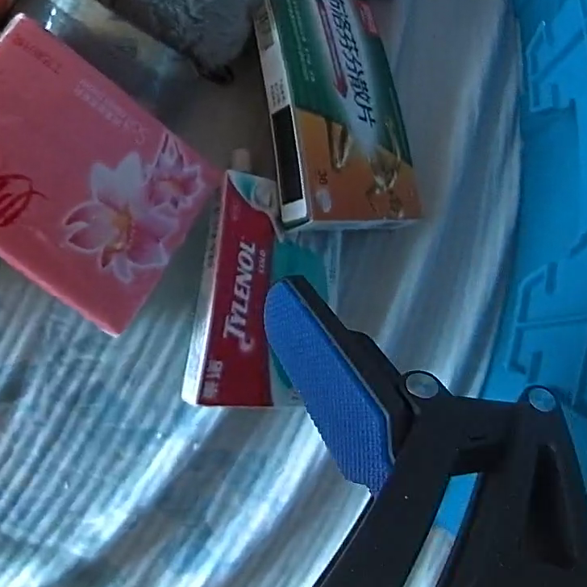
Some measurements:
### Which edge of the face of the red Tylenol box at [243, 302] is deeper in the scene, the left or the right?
The right edge.

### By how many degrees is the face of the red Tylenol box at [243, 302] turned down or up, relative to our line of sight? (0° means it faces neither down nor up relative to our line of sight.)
0 degrees.

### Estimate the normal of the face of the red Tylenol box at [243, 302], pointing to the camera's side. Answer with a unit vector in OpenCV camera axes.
(0.58, -0.03, -0.81)

